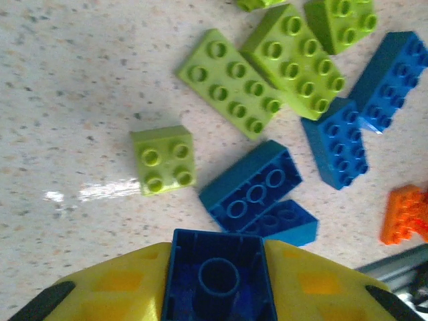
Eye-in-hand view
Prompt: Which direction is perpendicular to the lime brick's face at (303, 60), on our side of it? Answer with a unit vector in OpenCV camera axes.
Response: (0.34, 0.38, -0.86)

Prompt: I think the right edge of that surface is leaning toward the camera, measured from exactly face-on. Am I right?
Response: nope

